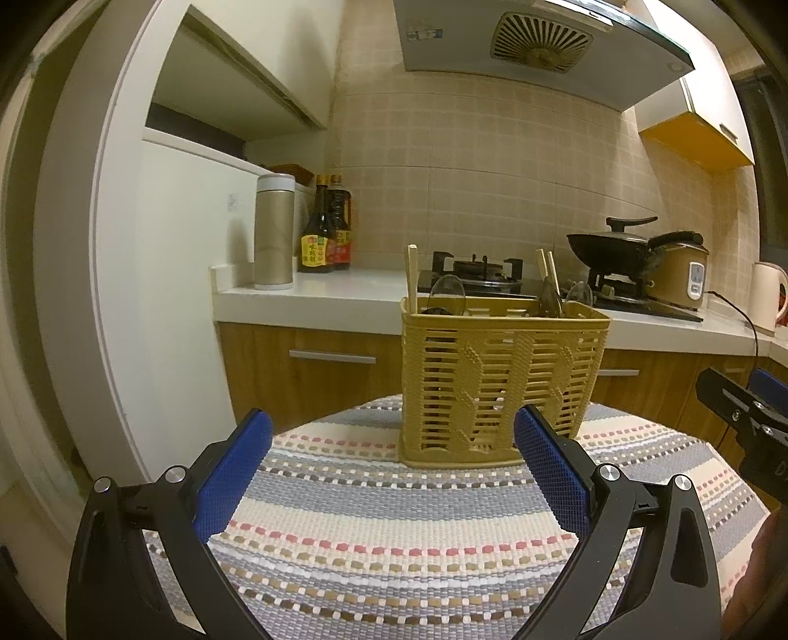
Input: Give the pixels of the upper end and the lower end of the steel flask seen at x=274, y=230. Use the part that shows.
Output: x=278, y=172 and x=274, y=289
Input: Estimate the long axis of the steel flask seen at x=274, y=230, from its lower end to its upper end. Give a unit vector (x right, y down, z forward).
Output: [0.04, -0.97, -0.23]
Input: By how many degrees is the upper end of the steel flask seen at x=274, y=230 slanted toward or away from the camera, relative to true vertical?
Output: Away by 2 degrees
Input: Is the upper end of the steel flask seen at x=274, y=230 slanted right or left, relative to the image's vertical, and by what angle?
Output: Right by 2 degrees
